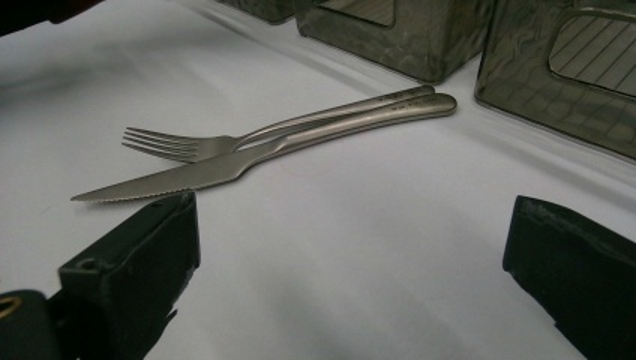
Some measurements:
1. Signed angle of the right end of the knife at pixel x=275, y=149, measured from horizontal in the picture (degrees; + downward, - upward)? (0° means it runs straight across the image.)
-17
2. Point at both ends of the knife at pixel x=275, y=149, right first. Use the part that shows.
x=454, y=94 and x=76, y=210
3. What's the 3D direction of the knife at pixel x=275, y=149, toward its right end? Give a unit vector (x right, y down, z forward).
x=0.95, y=-0.30, z=0.08
